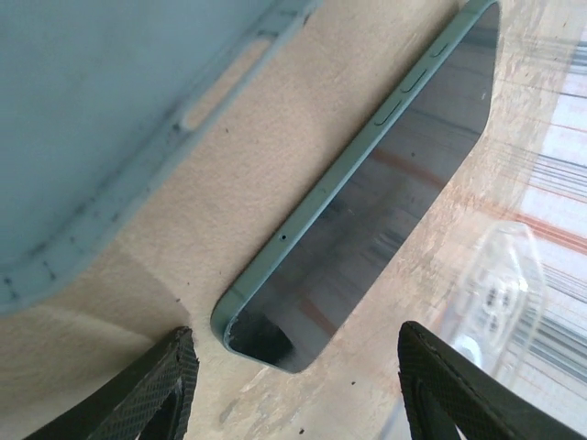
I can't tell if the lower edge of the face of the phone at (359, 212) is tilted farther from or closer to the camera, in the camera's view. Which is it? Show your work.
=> Normal (right, down, forward): [0.72, 0.45, -0.53]
Result: Farther.
